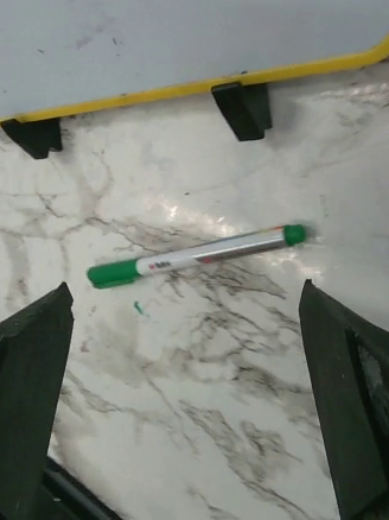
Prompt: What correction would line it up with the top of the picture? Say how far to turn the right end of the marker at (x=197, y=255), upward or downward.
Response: Turn it 12° down.

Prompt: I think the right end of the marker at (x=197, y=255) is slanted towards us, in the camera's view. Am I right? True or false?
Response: True.

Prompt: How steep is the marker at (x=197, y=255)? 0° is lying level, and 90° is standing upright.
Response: 3°.

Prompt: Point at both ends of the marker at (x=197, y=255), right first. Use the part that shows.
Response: (x=306, y=232) and (x=88, y=279)

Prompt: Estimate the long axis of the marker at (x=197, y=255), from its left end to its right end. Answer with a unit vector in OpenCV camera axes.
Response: [0.83, -0.18, -0.52]

